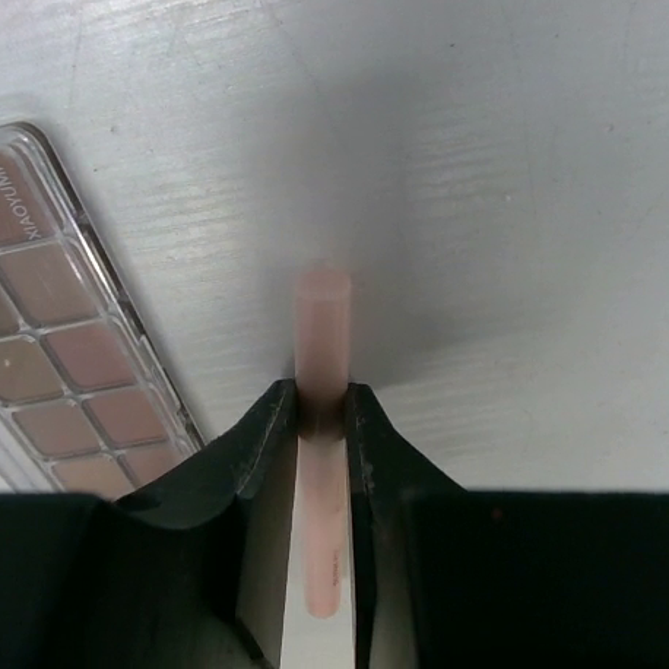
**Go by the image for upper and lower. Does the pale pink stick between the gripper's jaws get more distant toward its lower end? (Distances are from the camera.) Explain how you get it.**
Ends: lower (x=324, y=617); upper (x=322, y=269)
Axis, upper to lower (right, down, forward): x=-0.01, y=0.86, z=0.52
Result: Yes.

